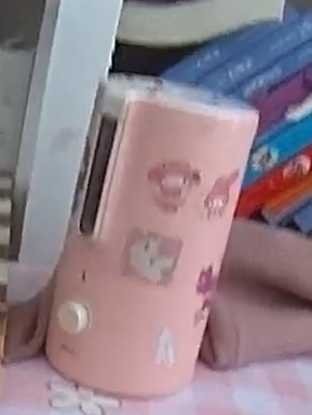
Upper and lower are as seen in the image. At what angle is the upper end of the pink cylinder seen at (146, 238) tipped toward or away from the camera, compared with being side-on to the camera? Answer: Toward the camera by 18°
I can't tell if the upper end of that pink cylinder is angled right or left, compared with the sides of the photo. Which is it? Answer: Right
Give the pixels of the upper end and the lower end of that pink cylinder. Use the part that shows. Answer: (186, 86) and (108, 393)
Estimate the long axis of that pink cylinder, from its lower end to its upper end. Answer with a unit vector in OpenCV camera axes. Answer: x=0.23, y=-0.94, z=-0.26
